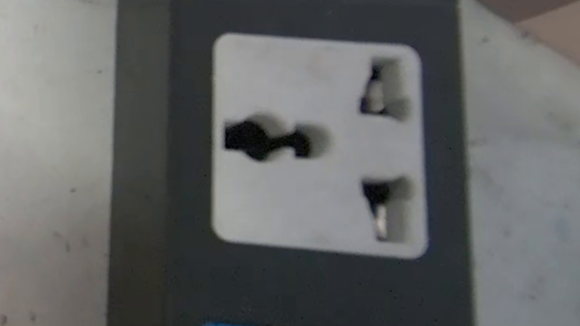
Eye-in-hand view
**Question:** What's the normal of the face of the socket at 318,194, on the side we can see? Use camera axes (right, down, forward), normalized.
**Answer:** x=0.50, y=-0.14, z=-0.86

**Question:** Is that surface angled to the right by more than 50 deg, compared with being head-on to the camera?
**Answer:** No.

